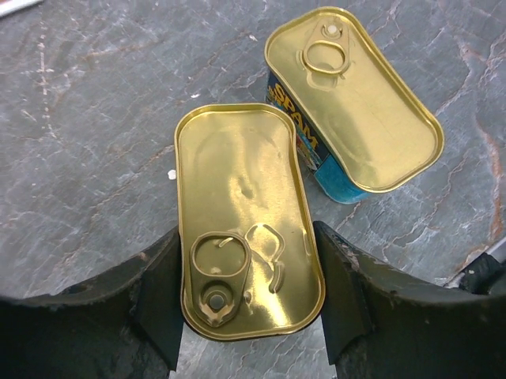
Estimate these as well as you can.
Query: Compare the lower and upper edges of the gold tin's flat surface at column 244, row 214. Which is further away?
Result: Upper
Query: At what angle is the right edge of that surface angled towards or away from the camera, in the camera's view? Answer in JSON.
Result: {"direction": "towards", "degrees": 2}
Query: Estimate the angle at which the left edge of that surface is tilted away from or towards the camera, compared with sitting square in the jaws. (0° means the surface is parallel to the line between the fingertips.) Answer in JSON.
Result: {"direction": "towards", "degrees": 1}
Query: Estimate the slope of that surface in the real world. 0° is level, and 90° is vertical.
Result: 6 degrees
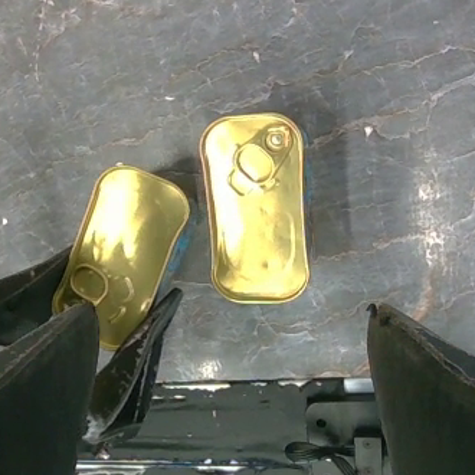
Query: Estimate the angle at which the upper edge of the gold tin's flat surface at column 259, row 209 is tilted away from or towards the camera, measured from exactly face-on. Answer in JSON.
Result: {"direction": "towards", "degrees": 7}
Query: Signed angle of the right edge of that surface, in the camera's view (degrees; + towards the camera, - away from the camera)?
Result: 12
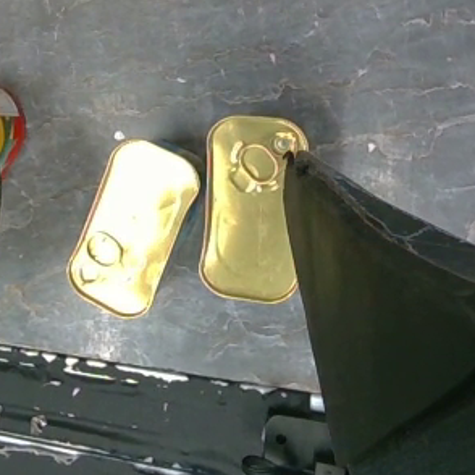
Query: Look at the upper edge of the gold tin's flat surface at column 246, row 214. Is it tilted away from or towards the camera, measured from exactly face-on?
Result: Towards
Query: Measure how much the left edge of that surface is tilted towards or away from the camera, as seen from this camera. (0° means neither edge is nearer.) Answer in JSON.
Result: {"direction": "away", "degrees": 7}
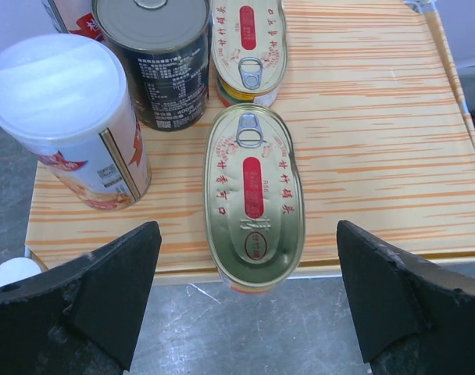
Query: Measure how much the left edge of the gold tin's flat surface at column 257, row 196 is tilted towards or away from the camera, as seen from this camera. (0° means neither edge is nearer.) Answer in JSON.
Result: {"direction": "towards", "degrees": 6}
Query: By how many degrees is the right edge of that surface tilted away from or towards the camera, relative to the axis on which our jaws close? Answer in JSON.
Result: {"direction": "away", "degrees": 4}
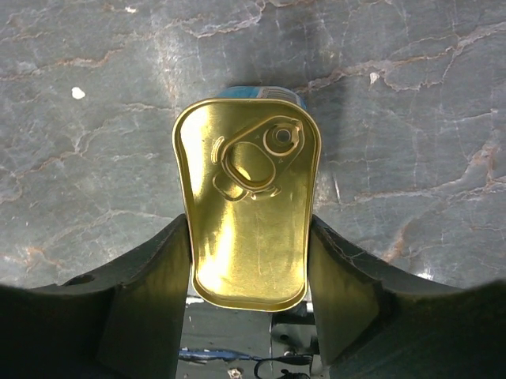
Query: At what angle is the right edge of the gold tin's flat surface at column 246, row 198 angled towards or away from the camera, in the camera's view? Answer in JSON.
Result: {"direction": "towards", "degrees": 6}
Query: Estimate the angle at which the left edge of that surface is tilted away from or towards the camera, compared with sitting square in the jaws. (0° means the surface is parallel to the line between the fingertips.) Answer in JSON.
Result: {"direction": "away", "degrees": 4}
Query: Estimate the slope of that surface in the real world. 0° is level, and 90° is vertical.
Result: 4 degrees
